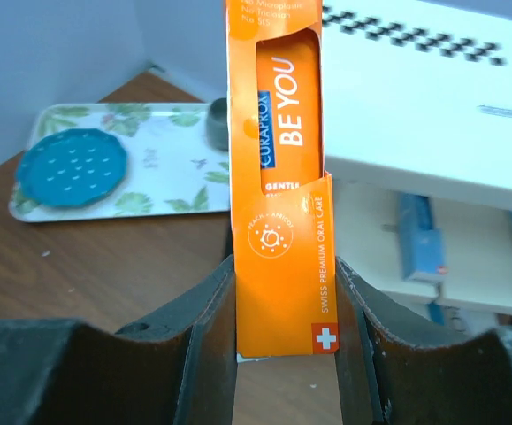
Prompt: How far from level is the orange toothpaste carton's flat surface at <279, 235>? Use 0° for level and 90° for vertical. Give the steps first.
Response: Normal (right, down, forward): [-0.04, -0.10, -0.99]
Up: [0.06, -0.53, -0.85]
Result: 27°.

